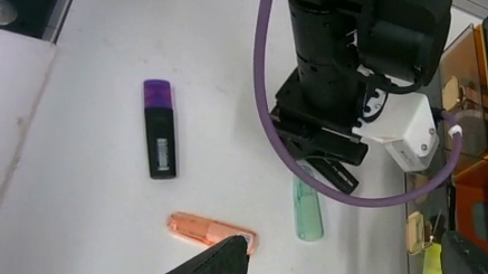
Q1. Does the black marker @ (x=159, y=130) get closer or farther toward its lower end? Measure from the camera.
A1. Closer.

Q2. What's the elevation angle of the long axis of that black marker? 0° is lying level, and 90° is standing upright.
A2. 3°.

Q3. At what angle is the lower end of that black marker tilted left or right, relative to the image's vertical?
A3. Right by 3°.

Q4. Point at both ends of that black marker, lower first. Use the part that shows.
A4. (x=162, y=178) and (x=157, y=80)

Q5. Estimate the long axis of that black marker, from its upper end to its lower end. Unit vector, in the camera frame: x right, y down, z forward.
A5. [0.09, 0.92, -0.38]

